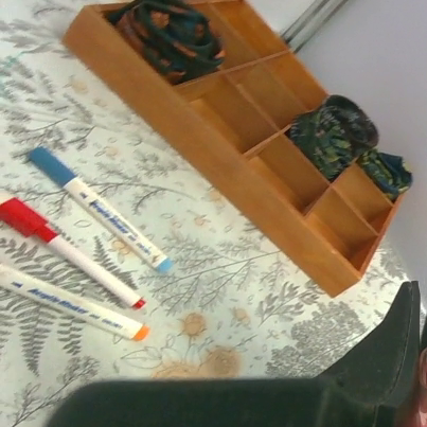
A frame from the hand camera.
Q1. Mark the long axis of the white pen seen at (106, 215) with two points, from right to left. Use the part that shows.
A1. (169, 270) and (32, 150)

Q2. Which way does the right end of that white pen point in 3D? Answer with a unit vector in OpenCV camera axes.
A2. x=0.68, y=0.73, z=-0.07

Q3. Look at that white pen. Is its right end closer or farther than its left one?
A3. closer

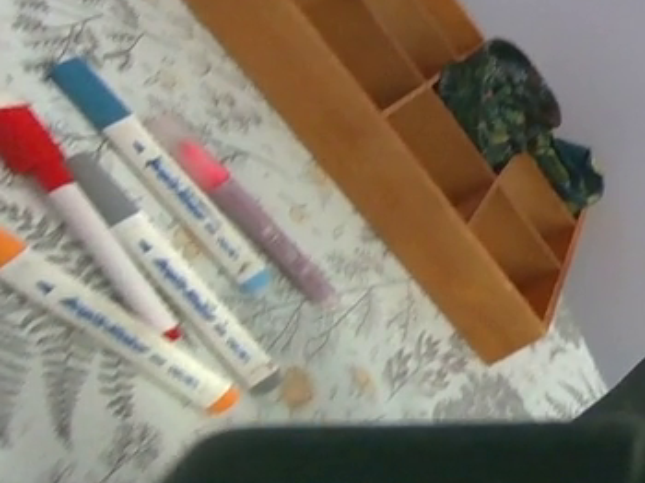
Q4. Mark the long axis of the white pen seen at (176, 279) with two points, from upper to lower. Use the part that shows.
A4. (70, 157) and (270, 389)

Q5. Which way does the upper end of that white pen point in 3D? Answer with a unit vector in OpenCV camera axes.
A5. x=-0.57, y=-0.82, z=-0.03

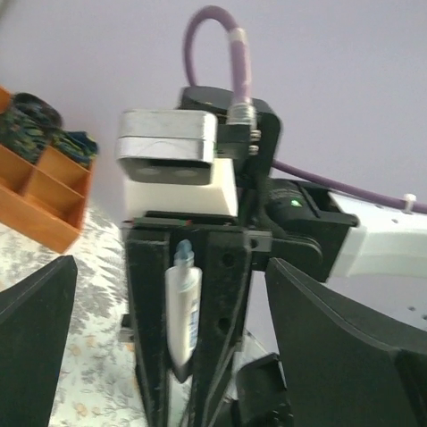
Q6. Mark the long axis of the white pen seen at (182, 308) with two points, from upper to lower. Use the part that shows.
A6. (184, 239) and (179, 382)

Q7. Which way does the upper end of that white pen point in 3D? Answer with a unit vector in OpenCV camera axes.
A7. x=0.04, y=-1.00, z=-0.08

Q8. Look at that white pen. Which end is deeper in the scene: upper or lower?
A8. the lower end

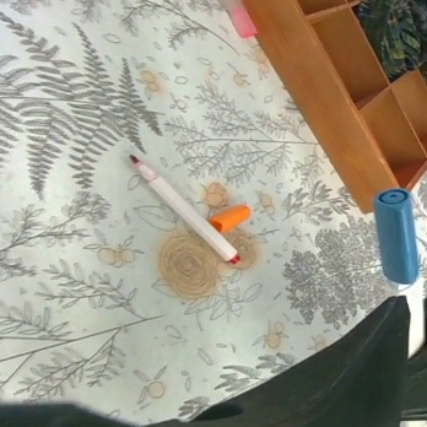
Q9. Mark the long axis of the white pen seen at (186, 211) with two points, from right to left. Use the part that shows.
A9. (237, 262) and (129, 156)

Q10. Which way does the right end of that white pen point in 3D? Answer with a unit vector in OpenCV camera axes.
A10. x=0.64, y=0.74, z=0.20

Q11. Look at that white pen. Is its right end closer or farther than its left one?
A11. farther

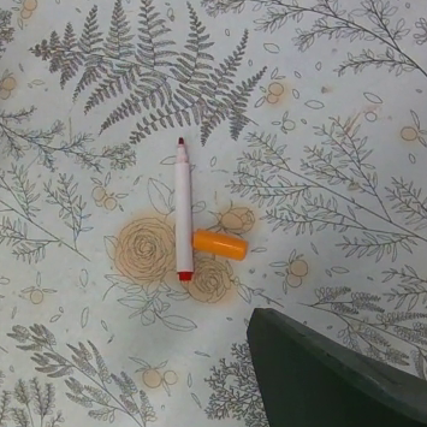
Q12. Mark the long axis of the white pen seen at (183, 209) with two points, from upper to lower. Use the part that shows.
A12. (182, 137) and (184, 280)

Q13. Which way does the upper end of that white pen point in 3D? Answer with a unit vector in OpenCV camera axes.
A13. x=-0.03, y=-0.97, z=0.25

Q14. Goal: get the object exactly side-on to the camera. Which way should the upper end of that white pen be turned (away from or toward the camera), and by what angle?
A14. turn it 15 deg toward the camera

